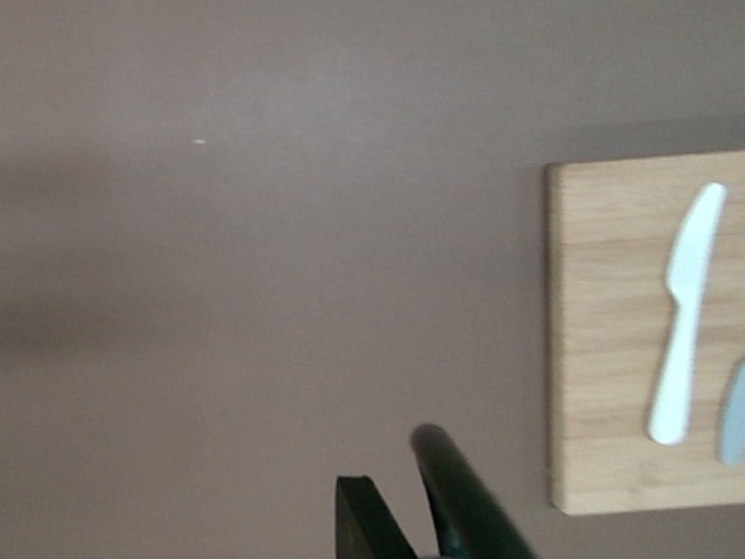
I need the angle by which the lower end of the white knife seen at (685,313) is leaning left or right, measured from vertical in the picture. 8° left
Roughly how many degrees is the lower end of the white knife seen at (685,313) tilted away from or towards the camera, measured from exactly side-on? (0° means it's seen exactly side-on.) 8° away from the camera
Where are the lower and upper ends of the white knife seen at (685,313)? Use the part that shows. (666,445) and (703,182)
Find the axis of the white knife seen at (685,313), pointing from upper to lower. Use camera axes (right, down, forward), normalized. (-0.10, 0.99, 0.14)
